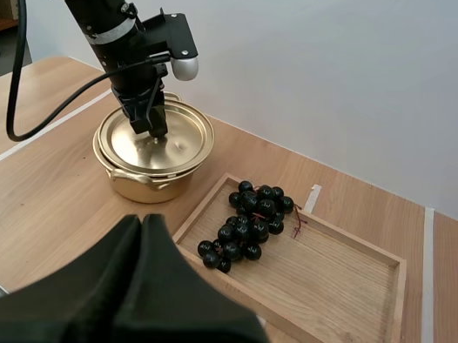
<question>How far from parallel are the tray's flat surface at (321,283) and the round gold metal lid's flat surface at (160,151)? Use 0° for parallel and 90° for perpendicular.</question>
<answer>1°.</answer>
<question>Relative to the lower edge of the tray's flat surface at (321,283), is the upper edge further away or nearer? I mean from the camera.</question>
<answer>Further away.</answer>
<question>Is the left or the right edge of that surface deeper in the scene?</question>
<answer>The right edge.</answer>
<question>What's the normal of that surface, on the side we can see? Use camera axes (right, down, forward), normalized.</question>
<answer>x=0.17, y=-0.71, z=-0.68</answer>
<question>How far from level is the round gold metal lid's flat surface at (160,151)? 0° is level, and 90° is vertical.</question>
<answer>0°.</answer>
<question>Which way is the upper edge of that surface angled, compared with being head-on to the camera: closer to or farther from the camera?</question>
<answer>Farther from the camera.</answer>
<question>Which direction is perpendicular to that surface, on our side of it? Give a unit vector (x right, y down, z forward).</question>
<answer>x=0.17, y=-0.72, z=-0.67</answer>
